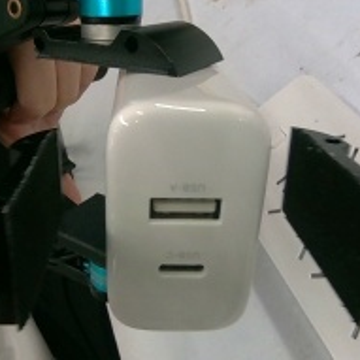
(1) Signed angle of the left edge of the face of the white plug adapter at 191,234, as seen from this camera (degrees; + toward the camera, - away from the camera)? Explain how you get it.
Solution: Normal (right, down, forward): (0.12, 0.38, -0.92)
Result: 9
